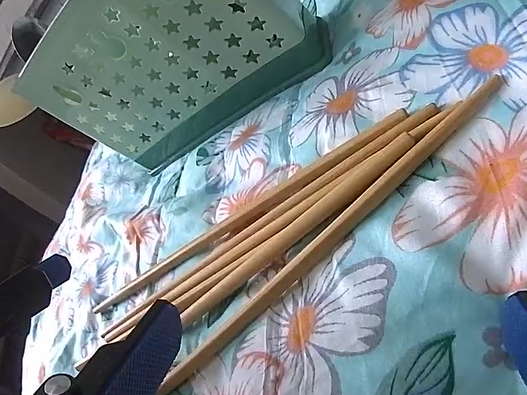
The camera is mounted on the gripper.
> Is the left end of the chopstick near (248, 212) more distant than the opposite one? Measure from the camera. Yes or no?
Yes.
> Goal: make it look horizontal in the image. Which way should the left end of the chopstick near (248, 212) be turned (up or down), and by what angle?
Turn it up by 33 deg.
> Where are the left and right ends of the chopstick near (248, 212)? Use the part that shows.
(94, 314) and (407, 113)
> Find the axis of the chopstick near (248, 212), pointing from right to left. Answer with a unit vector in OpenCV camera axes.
x=-0.75, y=0.48, z=0.45
